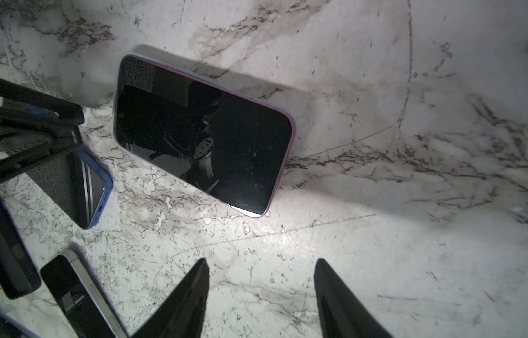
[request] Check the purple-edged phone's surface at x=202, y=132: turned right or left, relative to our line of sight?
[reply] left
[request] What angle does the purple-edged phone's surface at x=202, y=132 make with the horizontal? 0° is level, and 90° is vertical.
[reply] 3°
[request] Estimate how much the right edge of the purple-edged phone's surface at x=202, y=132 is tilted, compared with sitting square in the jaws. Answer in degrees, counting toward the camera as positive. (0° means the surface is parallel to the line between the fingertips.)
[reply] 19
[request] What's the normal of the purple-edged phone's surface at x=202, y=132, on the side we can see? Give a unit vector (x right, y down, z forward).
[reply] (-0.31, 0.22, -0.93)
